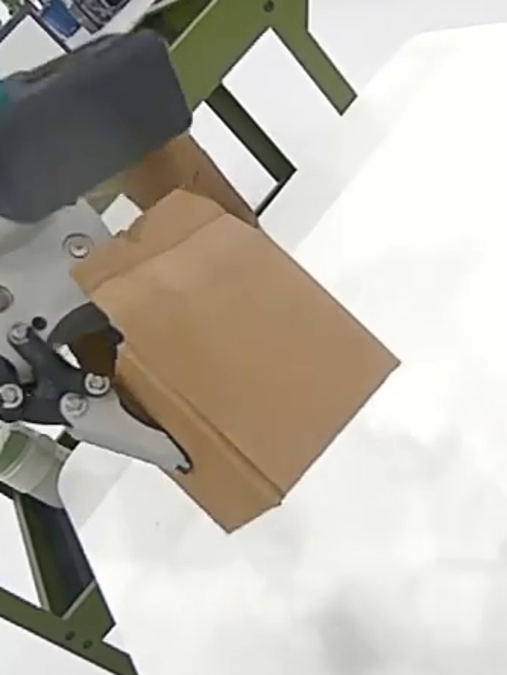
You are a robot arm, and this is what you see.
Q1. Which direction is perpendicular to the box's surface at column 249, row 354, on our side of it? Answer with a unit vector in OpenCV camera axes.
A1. x=0.27, y=-0.42, z=-0.86

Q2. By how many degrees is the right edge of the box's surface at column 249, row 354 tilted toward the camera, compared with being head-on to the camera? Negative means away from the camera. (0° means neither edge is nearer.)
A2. -17

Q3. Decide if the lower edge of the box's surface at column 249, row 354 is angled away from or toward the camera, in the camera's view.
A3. toward the camera

